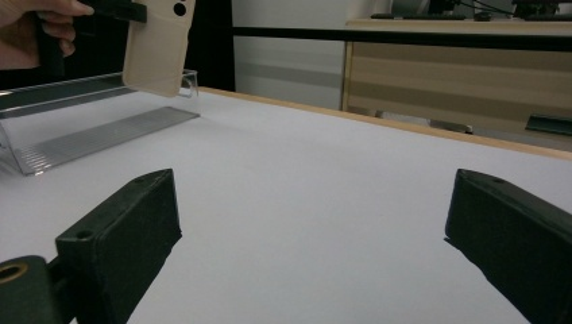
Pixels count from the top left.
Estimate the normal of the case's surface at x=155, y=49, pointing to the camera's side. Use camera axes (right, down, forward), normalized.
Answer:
[0.22, 0.06, -0.97]
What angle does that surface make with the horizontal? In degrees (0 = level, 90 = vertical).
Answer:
66°
